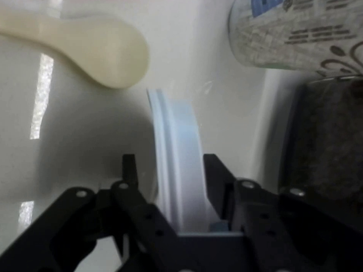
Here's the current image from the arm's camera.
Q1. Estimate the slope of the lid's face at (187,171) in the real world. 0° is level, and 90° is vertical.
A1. 42°

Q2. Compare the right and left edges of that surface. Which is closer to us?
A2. left

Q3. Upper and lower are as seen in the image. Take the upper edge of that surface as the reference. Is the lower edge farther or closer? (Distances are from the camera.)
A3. closer

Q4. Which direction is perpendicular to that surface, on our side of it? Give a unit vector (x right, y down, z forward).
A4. (0.30, -0.35, -0.89)

